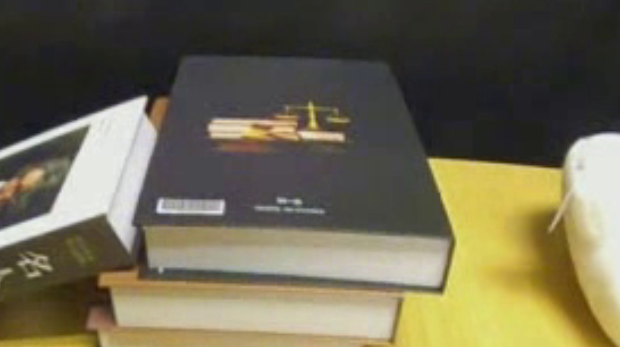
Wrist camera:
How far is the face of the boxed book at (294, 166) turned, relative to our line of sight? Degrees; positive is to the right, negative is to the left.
4
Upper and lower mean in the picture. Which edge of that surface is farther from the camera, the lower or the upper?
the upper edge
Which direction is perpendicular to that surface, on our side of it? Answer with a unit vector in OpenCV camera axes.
x=0.05, y=-0.87, z=-0.49
